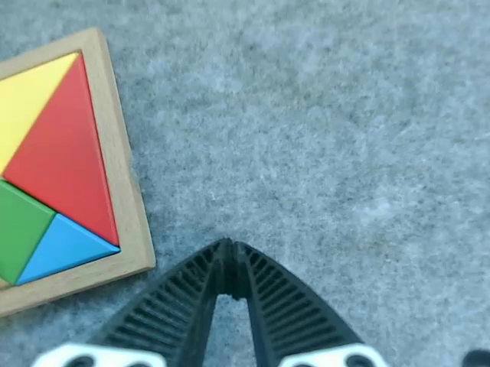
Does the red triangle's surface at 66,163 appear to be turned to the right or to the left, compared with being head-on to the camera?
left

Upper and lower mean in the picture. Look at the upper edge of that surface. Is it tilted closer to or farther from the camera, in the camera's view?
farther

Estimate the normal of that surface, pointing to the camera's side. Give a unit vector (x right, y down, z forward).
x=-0.15, y=-0.23, z=-0.96

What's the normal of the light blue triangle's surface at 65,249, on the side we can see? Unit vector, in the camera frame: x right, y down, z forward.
x=-0.16, y=-0.19, z=-0.97

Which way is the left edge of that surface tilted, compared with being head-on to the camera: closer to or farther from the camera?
farther

